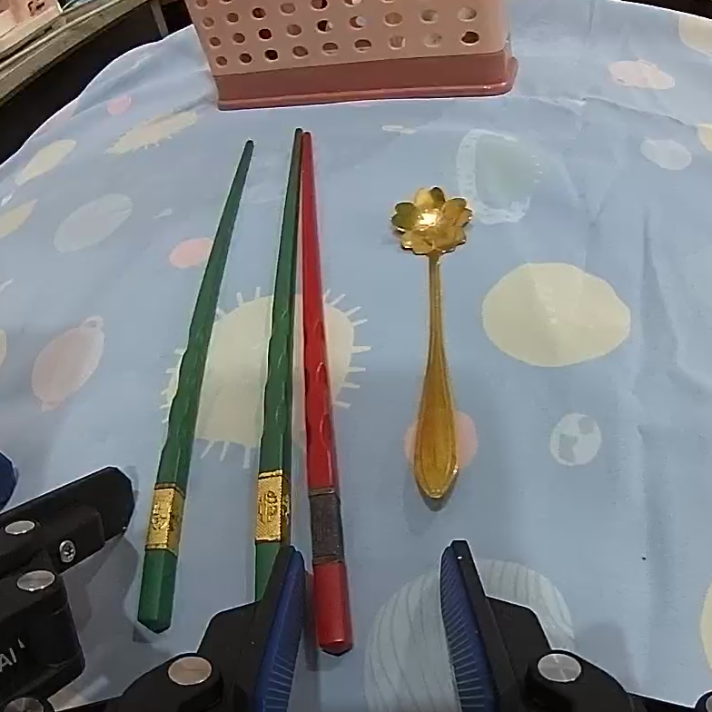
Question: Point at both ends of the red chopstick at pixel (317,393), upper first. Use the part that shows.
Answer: (307,132) and (336,654)

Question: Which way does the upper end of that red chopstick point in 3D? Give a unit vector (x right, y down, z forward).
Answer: x=-0.08, y=-0.74, z=0.67

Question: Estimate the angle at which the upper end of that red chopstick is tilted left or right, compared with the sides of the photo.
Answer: 3 degrees left

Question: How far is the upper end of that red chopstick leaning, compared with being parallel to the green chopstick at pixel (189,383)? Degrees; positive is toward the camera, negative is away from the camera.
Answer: 0

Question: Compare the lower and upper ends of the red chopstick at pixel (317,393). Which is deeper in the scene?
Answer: upper

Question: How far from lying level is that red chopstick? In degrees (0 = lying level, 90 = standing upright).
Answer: 1 degree

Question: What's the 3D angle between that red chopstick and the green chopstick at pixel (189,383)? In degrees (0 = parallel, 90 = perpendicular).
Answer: 3 degrees

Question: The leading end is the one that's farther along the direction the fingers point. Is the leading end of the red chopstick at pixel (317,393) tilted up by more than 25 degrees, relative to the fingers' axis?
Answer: yes

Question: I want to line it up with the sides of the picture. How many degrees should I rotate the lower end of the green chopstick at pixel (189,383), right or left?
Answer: turn it 11 degrees right

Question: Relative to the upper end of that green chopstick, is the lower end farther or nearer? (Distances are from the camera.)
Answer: nearer

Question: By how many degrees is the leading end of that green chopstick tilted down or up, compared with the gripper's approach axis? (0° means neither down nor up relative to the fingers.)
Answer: 40 degrees up

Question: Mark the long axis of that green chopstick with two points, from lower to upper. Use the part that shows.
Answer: (152,631) and (251,141)

